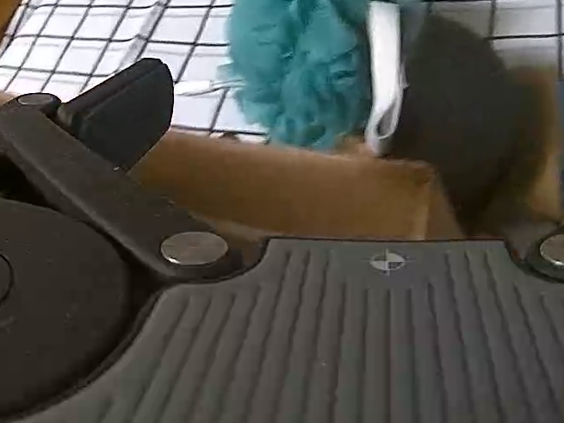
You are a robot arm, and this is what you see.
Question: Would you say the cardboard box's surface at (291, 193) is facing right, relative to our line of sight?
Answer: nope

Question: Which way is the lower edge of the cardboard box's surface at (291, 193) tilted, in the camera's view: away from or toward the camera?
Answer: away from the camera

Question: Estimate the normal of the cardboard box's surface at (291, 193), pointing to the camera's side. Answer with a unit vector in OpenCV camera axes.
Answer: x=-0.39, y=0.78, z=-0.48

